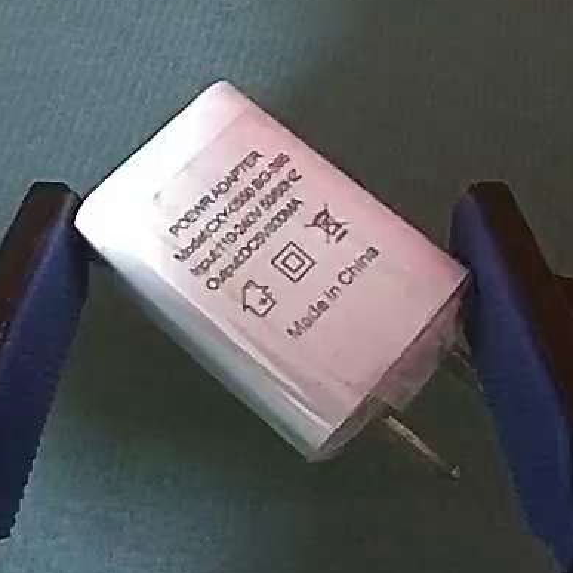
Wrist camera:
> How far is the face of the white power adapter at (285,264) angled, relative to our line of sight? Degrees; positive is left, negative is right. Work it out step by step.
Normal (right, down, forward): [0.03, -0.22, -0.98]
Result: -2
